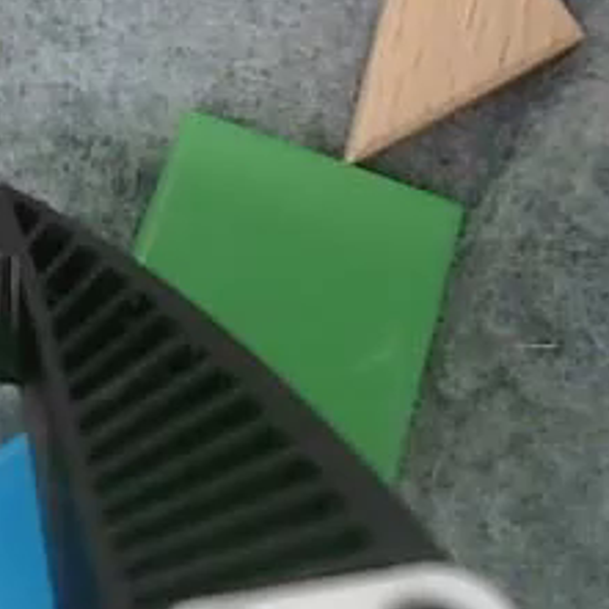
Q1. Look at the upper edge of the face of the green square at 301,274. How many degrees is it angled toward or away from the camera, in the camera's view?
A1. away by 8°

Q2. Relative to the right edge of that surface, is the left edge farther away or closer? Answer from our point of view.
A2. closer

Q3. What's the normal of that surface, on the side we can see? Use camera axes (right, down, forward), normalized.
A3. [0.20, -0.11, -0.97]

